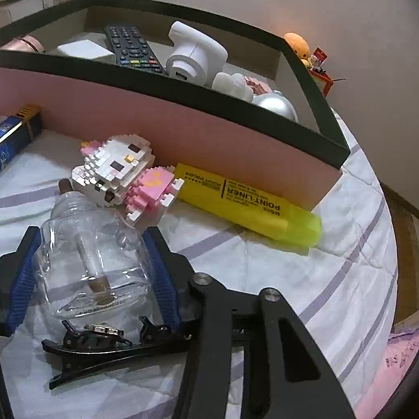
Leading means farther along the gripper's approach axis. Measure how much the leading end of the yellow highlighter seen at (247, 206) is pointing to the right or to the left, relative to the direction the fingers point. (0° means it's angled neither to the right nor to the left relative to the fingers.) 60 deg left
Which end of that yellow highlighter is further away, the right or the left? right
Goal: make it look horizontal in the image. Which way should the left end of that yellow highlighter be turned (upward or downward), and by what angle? turn it 23 deg down
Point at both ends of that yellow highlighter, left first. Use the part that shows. (172, 176) and (319, 237)
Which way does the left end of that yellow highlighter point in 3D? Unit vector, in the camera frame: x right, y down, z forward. [-0.92, -0.37, -0.07]
